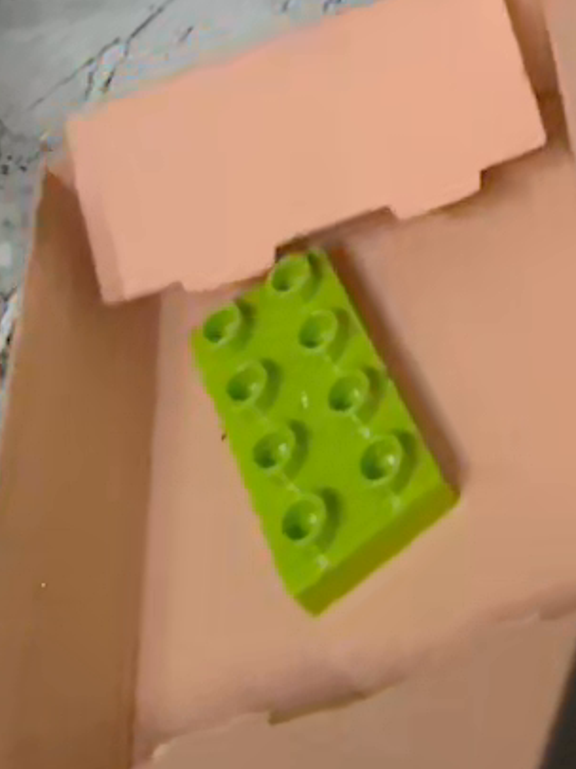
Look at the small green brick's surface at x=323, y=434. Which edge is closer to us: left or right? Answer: Right.
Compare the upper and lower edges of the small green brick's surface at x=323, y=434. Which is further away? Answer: Upper.
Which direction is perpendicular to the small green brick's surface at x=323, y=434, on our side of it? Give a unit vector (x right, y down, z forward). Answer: x=-0.36, y=-0.43, z=-0.83
